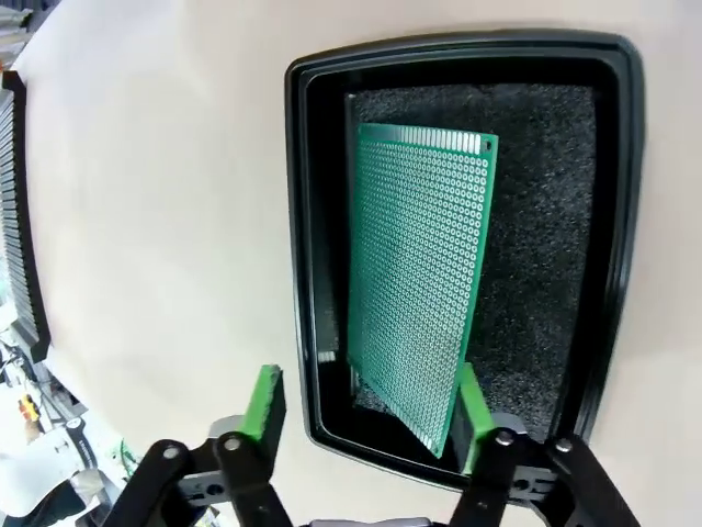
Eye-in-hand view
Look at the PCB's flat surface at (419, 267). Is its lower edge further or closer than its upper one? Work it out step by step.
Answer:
Normal (right, down, forward): [-0.79, 0.13, -0.60]
Result: Further
